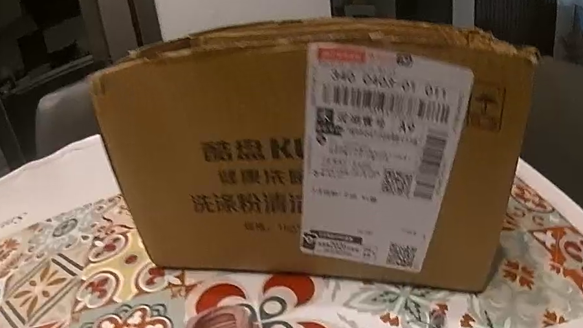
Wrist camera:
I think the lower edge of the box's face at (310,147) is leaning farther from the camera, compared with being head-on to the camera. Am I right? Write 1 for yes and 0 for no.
1
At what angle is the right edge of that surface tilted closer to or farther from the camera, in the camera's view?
10 degrees closer
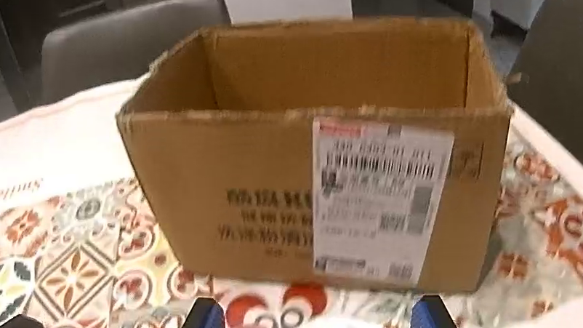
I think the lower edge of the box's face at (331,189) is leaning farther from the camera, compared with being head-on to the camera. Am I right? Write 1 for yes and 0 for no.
1
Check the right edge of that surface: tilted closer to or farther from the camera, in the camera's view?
Closer
